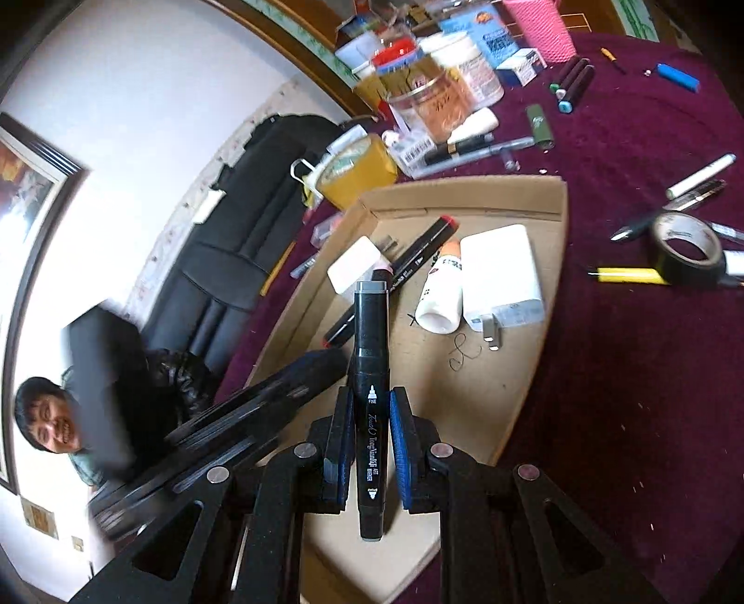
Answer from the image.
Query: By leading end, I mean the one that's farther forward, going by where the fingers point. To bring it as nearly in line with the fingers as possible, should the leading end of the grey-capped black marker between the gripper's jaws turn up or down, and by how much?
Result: Turn it down by 71 degrees.
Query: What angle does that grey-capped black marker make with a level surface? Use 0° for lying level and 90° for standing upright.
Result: 21 degrees.
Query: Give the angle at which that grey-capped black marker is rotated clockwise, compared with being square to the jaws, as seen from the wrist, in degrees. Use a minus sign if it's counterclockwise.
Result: 0
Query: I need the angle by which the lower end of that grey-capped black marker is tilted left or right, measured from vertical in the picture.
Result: 0 degrees.
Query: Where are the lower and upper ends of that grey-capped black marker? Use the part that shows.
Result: column 372, row 541 and column 372, row 273
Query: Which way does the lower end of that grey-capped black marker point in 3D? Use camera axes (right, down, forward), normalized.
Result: x=0.00, y=0.99, z=-0.14
